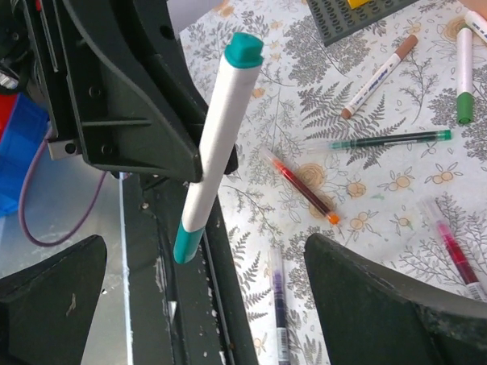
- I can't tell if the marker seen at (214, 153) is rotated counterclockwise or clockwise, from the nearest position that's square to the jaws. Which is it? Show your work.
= Ends: upper (250, 34); lower (181, 263)
Axis, lower to upper (right, down, forward): (0.28, -0.70, -0.66)
Fingers: (-0.07, -0.74, 0.67)
Result: Clockwise
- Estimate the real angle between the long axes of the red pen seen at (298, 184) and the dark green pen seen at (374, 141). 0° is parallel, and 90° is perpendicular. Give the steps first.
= Ends: left (260, 148); right (338, 222)
Axis, right to left (right, down, forward): (-0.50, -0.58, 0.65)
Other ends: right (451, 134); left (309, 148)
Other axis, left to right: (0.87, -0.04, -0.49)
Result: 43°
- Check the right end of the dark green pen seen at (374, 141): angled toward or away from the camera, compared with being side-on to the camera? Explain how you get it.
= Ends: right (451, 134); left (309, 148)
Axis, left to right (right, down, forward): (0.87, -0.04, -0.49)
Result: Toward
